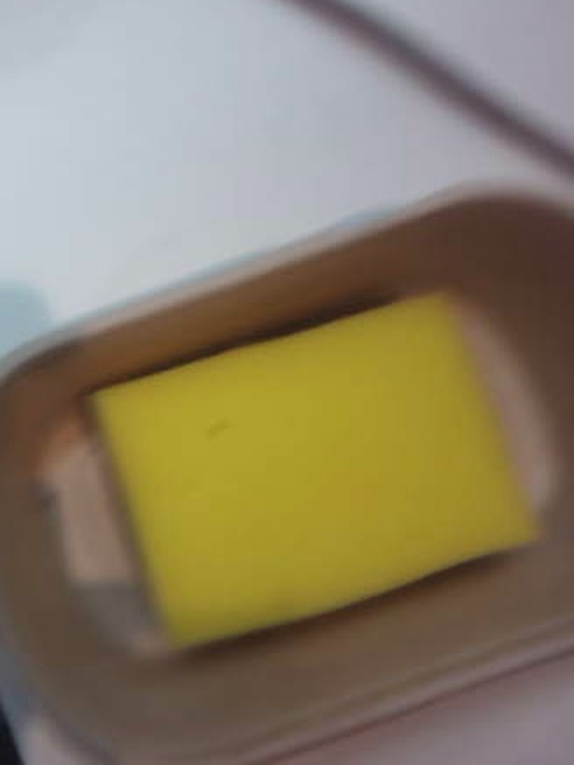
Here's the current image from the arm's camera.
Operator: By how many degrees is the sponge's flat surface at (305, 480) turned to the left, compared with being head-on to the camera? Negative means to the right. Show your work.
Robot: Normal (right, down, forward): [0.28, -0.08, -0.96]
Result: -17
